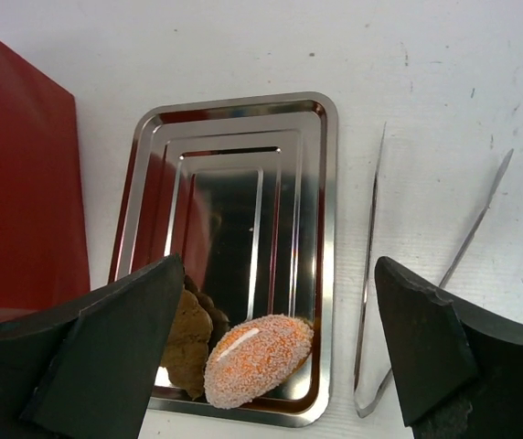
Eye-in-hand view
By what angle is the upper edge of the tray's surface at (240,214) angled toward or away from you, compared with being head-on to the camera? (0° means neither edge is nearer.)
Away by 17 degrees.
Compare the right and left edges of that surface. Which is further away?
Left.
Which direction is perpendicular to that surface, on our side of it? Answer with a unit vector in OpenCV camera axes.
(-0.32, -0.26, -0.91)
